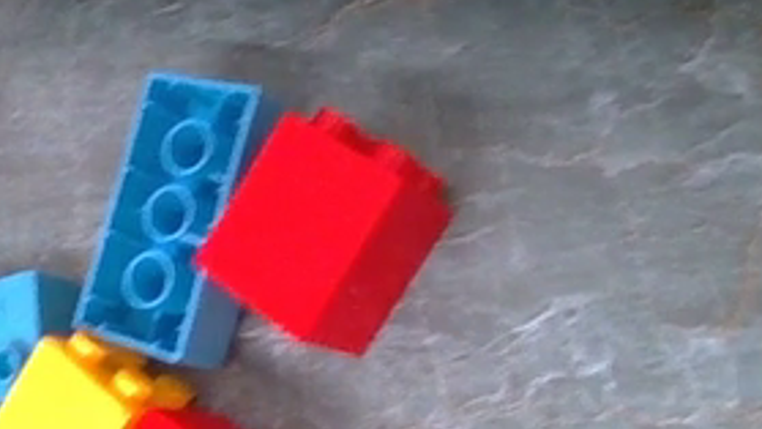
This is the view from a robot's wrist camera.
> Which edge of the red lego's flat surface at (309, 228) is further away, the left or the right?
The left edge
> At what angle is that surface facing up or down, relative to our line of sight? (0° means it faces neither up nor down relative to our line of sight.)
Up by 13 degrees
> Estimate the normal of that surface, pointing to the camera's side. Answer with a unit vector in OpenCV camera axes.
x=-0.36, y=-0.21, z=-0.91
